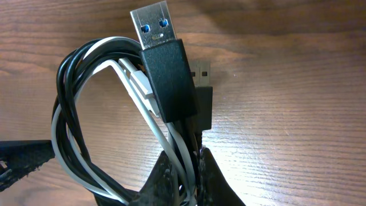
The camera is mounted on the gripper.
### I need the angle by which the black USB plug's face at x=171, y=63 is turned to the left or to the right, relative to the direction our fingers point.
To the right by 1 degree.

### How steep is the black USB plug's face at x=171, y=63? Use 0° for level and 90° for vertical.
17 degrees.

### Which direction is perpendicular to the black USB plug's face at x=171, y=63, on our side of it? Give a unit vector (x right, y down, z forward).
(0.01, 0.10, -1.00)

